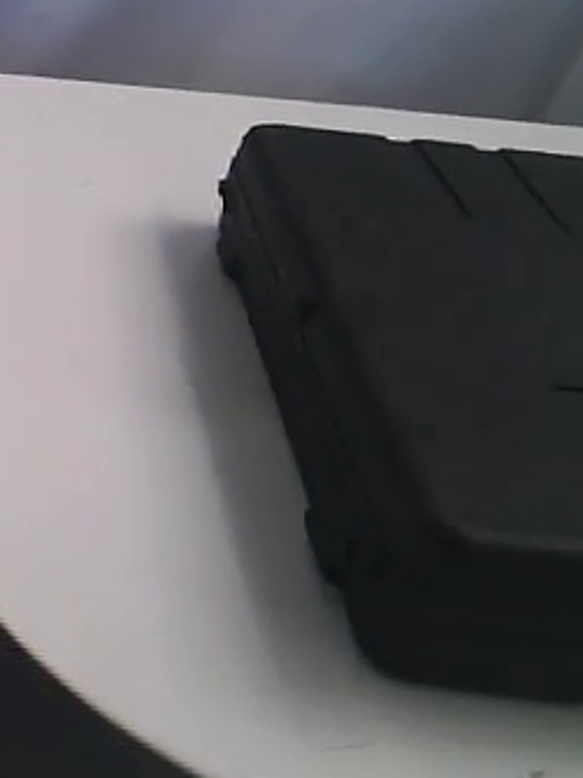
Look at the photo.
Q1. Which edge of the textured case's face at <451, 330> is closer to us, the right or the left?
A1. The left edge

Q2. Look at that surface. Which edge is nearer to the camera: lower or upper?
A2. The lower edge

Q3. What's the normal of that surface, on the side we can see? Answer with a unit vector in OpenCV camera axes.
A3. x=0.28, y=-0.79, z=-0.55

